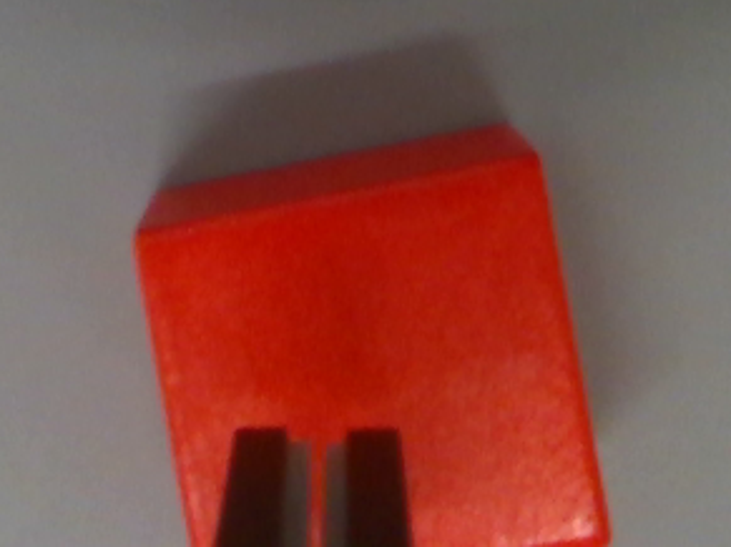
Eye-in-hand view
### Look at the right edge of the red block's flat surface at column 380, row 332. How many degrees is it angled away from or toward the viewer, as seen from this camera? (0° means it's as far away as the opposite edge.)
away from the viewer by 3 degrees

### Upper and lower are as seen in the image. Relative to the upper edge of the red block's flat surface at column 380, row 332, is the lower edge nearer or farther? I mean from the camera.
farther

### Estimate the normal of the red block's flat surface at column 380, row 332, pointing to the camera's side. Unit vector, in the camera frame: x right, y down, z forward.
(0.05, 0.22, -0.98)

